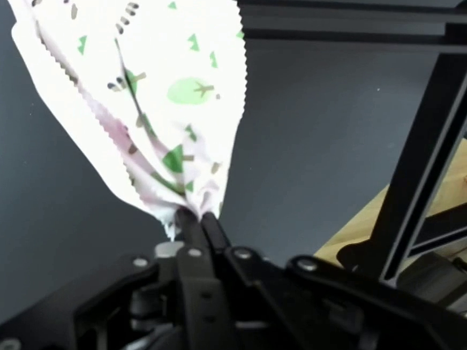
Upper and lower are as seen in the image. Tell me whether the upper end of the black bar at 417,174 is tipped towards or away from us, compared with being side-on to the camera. towards us
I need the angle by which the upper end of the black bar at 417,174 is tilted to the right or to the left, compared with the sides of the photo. to the right by 20 deg
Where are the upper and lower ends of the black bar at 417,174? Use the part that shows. 459,55 and 379,280
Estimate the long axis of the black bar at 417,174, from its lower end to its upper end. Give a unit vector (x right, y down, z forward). [0.05, -0.87, -0.50]
